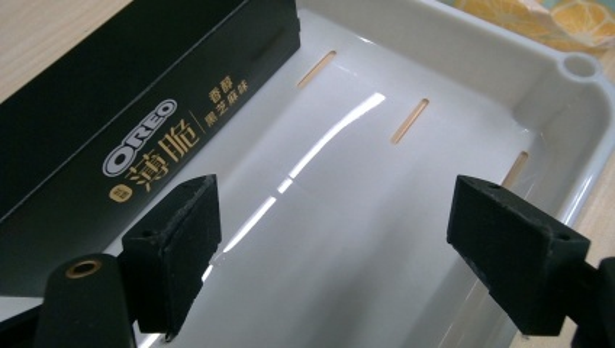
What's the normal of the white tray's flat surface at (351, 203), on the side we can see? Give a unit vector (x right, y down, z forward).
(-0.10, -0.39, -0.92)
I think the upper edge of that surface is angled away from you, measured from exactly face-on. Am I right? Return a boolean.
True
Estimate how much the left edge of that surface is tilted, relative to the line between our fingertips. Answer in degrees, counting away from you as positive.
6
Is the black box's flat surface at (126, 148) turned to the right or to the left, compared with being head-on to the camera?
Right.
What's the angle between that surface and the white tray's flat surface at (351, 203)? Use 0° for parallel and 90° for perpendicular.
87°.
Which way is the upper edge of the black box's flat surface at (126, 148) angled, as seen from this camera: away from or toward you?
Toward.
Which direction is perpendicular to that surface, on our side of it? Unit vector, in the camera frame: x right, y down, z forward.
(0.77, 0.52, -0.37)
